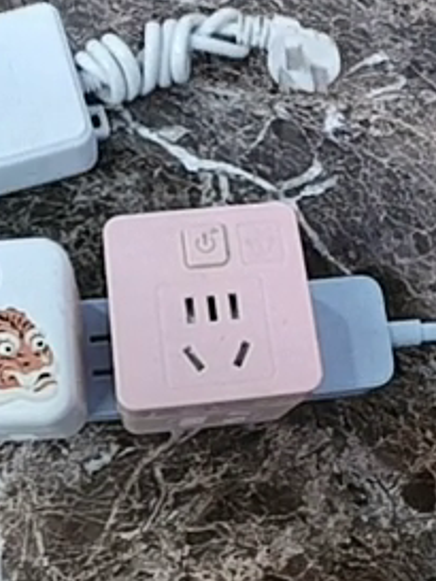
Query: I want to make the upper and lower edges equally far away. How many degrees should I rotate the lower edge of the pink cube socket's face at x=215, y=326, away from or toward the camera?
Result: turn it away from the camera by 14°
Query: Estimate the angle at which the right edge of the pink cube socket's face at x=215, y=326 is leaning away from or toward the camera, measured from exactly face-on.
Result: away by 5°
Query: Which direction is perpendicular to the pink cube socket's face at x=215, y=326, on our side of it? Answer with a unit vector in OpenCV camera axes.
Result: [0.09, -0.29, -0.95]
